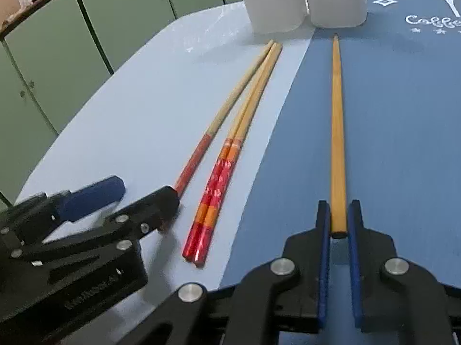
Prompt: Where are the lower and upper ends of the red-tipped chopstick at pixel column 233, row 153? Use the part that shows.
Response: column 197, row 266 and column 278, row 44

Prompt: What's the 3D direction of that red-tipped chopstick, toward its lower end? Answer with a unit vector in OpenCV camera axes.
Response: x=-0.27, y=0.77, z=-0.57

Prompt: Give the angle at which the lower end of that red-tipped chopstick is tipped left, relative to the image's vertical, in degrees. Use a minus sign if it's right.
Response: 20

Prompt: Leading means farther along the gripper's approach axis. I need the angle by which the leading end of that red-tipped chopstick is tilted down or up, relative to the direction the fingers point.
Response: Up by 29°.

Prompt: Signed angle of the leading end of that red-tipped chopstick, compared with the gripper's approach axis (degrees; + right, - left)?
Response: 2

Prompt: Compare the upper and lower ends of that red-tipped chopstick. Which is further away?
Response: Upper.

